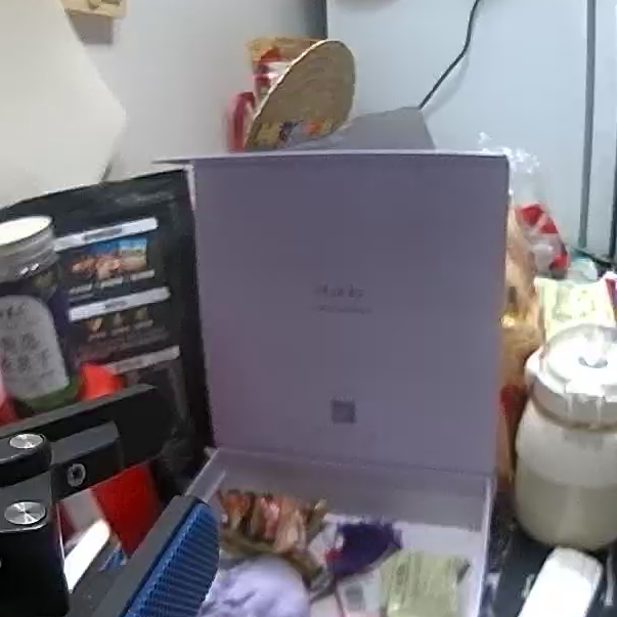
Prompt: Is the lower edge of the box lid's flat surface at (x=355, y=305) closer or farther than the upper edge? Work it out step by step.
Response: Normal (right, down, forward): (-0.34, 0.28, -0.90)
Result: Farther

